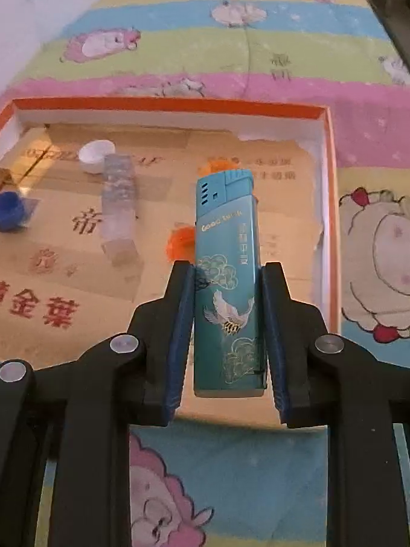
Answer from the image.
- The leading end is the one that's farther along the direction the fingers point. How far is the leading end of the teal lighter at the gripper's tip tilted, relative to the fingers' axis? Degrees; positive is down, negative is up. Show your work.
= Ends: upper (224, 168); lower (230, 399)
Axis, lower to upper (right, down, forward): x=0.00, y=-0.93, z=0.37
Fingers: x=0.06, y=-0.50, z=0.86
Result: -38
